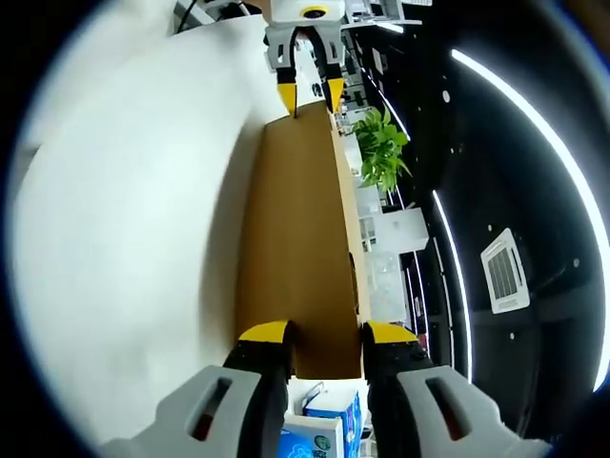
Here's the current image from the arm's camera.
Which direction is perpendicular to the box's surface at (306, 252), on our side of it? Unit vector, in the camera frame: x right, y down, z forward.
x=-0.45, y=-0.38, z=-0.81
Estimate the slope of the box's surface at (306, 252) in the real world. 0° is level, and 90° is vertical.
86°
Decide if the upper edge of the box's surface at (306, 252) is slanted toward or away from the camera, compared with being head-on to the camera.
away from the camera
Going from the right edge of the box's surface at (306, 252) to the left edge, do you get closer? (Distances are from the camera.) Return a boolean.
false
